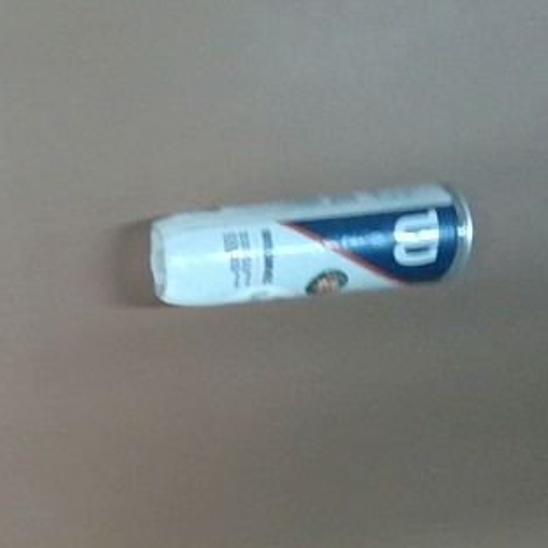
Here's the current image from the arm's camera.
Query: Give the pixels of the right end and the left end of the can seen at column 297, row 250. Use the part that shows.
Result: column 470, row 230 and column 151, row 266
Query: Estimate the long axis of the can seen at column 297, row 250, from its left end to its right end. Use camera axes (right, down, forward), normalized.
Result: x=0.94, y=-0.09, z=0.33
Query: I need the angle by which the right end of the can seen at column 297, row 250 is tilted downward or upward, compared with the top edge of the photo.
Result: 6 deg up
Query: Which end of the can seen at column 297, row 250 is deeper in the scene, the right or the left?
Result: right
